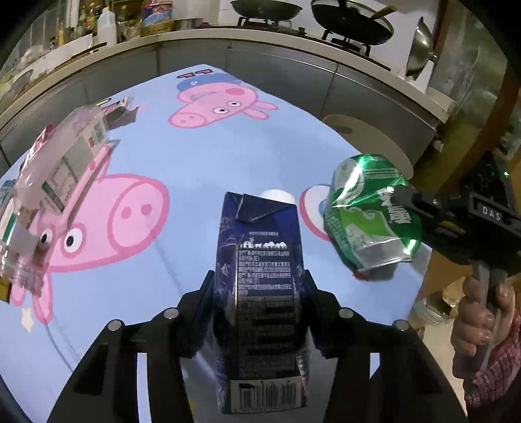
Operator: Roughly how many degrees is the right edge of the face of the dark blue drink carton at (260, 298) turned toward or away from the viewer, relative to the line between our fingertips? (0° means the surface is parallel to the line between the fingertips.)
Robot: Away from the viewer by 3°.
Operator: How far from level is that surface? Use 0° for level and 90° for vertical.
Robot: 6°.
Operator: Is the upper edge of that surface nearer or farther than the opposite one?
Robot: Farther.
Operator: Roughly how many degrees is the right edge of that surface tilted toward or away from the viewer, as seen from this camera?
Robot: Away from the viewer by 5°.
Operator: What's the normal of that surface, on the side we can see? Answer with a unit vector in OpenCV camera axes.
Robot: [0.08, -0.58, -0.81]
